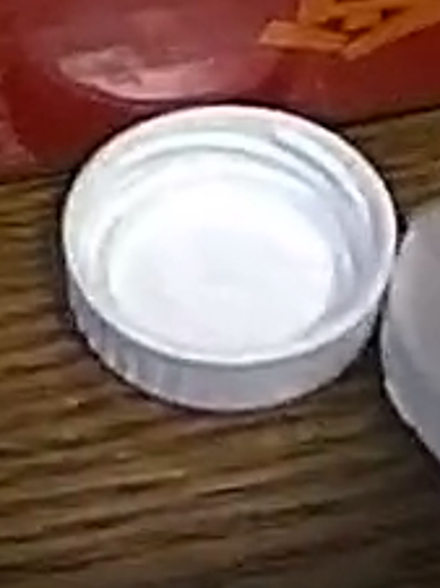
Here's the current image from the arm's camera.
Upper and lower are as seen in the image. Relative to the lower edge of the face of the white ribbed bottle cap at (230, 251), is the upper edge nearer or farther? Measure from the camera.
farther

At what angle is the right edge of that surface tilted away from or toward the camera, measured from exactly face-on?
away by 6 degrees

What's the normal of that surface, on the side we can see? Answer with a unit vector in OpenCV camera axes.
x=0.08, y=-0.51, z=-0.86

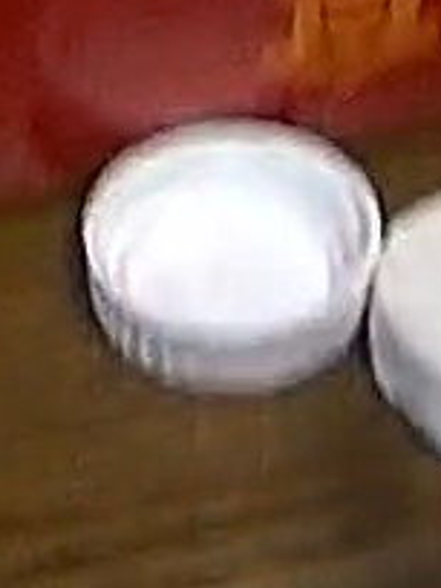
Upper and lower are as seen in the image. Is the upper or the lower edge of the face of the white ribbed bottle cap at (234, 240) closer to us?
lower

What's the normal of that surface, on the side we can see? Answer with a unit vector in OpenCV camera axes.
x=0.04, y=-0.60, z=-0.80

